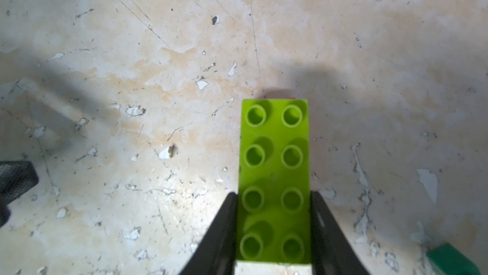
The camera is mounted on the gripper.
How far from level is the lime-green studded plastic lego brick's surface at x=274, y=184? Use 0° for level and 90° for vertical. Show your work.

Normal (right, down, forward): (-0.17, -0.01, -0.99)
Up: (-0.20, 0.09, -0.97)
Result: 6°.

